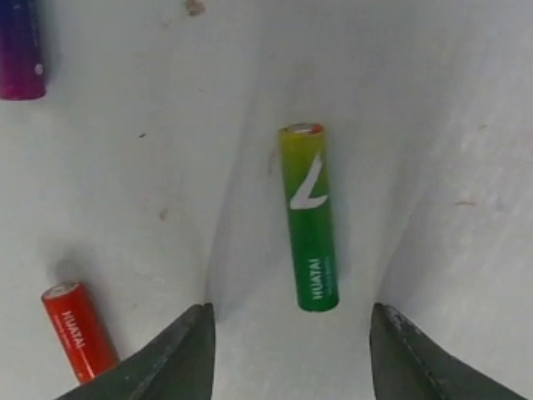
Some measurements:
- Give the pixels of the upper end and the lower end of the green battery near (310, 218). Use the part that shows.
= (303, 123) and (317, 312)
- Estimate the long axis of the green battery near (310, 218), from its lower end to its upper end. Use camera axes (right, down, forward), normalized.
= (-0.09, -0.96, -0.26)
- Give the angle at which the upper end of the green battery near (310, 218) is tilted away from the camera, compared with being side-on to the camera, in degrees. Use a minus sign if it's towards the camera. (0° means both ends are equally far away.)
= -17
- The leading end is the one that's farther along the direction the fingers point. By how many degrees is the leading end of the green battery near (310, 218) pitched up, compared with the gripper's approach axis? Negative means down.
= 59
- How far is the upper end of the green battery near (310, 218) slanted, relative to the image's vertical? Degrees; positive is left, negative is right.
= 4
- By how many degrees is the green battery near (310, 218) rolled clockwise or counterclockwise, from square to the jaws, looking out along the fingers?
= 5° counterclockwise.
